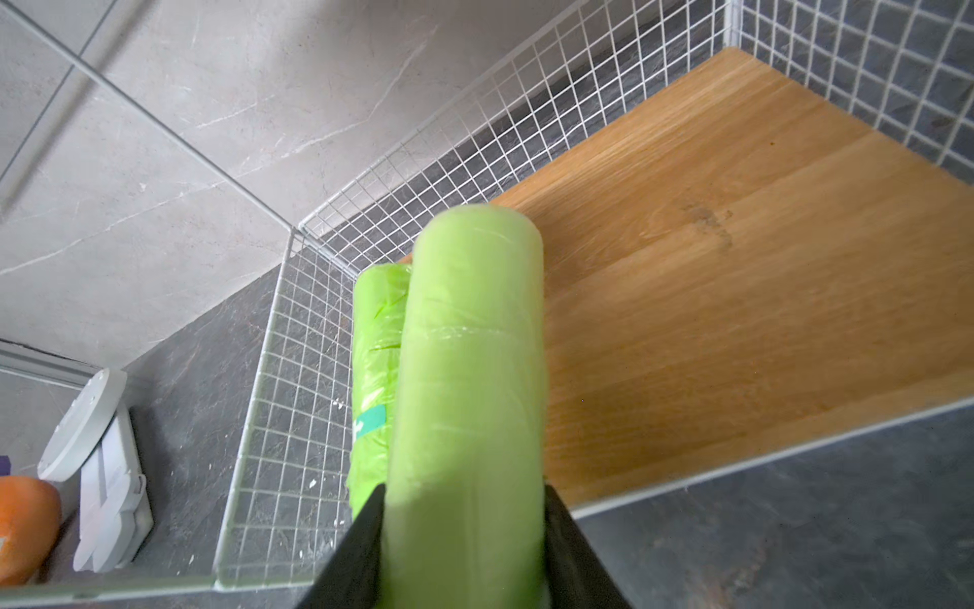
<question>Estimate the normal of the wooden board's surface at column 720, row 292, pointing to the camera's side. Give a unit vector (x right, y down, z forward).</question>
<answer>x=-0.49, y=-0.43, z=-0.76</answer>
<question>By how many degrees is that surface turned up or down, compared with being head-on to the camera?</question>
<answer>Up by 27°</answer>
